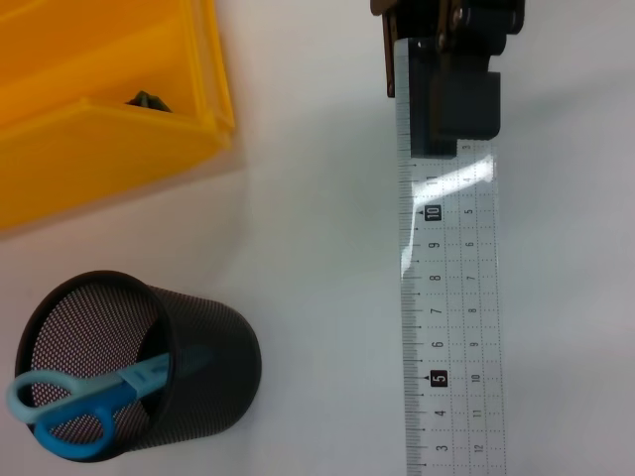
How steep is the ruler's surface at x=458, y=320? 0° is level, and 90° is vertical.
13 deg
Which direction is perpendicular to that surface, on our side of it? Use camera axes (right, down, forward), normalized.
[-0.10, -0.09, -0.99]
